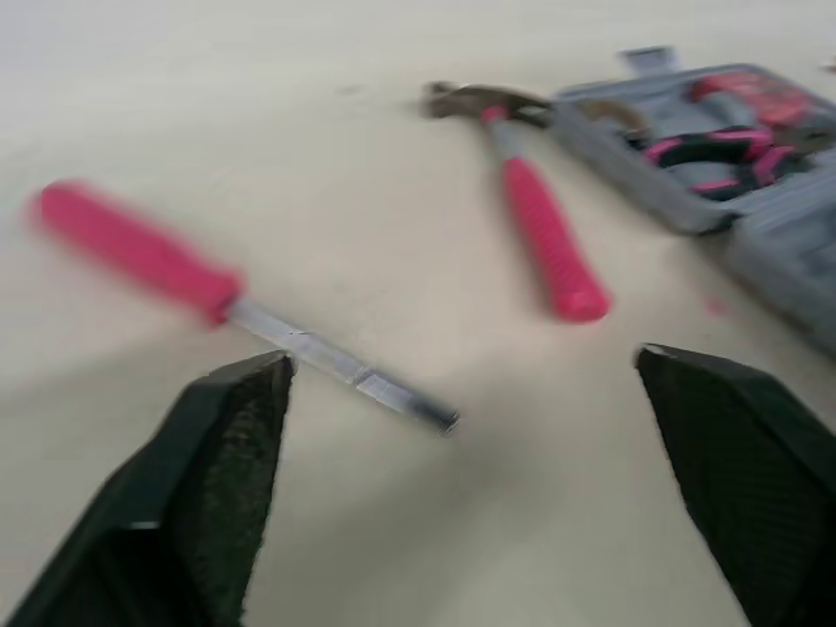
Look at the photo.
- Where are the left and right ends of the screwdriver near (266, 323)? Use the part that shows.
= (40, 193) and (453, 429)
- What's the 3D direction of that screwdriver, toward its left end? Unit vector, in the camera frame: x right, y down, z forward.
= [-0.87, -0.46, 0.20]
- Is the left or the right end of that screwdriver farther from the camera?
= Left.
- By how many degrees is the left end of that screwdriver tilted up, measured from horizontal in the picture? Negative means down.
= 30
